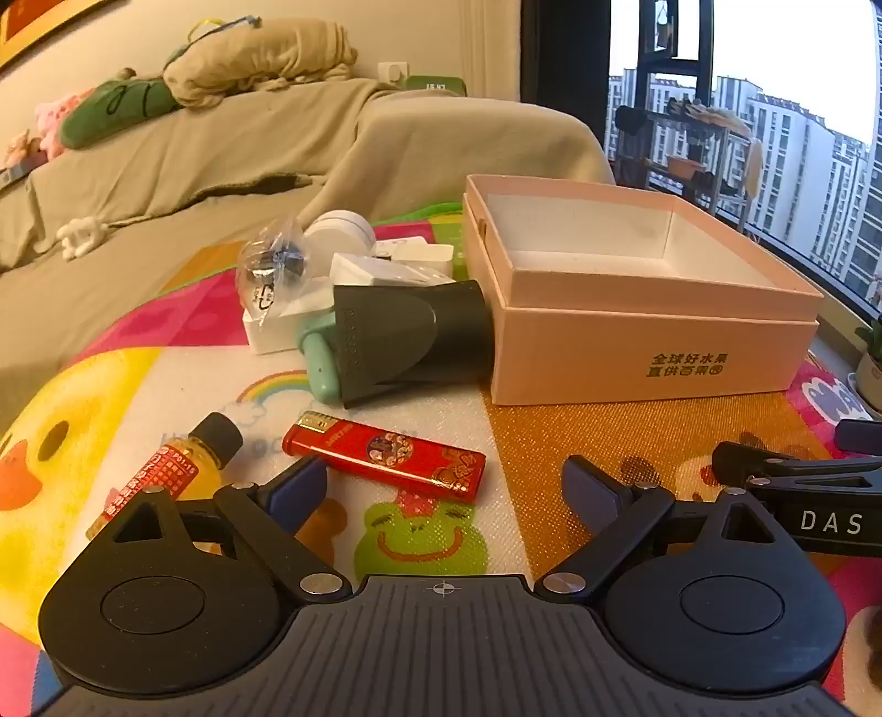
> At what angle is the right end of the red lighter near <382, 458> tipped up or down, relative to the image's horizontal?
19 degrees down
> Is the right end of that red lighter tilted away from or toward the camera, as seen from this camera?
toward
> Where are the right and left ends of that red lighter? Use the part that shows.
<479, 488> and <286, 423>
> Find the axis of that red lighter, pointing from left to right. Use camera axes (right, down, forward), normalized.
x=0.94, y=0.23, z=-0.25
